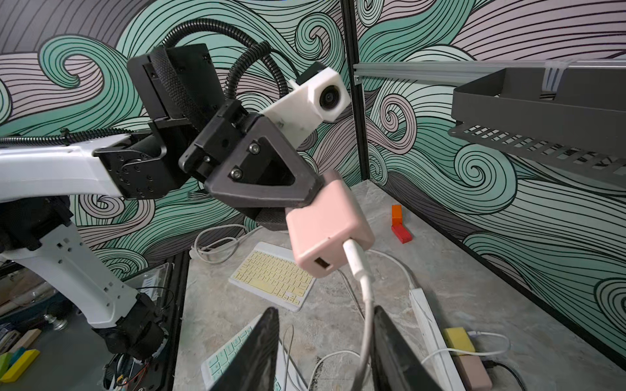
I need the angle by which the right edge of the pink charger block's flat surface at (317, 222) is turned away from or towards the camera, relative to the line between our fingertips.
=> 30° towards the camera
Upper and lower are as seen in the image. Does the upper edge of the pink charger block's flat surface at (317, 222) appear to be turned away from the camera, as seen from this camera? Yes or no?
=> yes
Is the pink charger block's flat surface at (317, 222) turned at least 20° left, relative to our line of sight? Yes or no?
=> yes
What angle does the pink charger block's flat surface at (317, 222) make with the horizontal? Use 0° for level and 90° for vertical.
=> 27°
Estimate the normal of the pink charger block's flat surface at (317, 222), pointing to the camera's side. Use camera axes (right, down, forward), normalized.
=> x=-0.52, y=-0.48, z=-0.71
